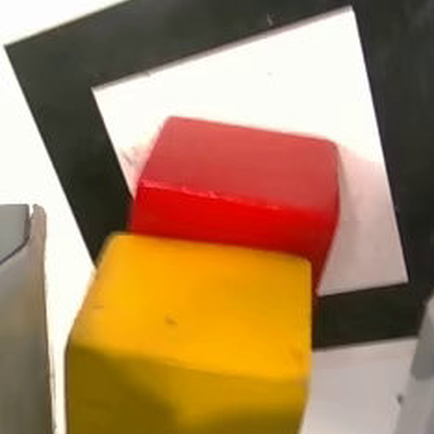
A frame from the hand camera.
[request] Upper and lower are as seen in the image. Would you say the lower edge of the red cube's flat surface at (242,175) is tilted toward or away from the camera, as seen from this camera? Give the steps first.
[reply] Normal (right, down, forward): x=0.16, y=-0.87, z=-0.47
Result: Toward.
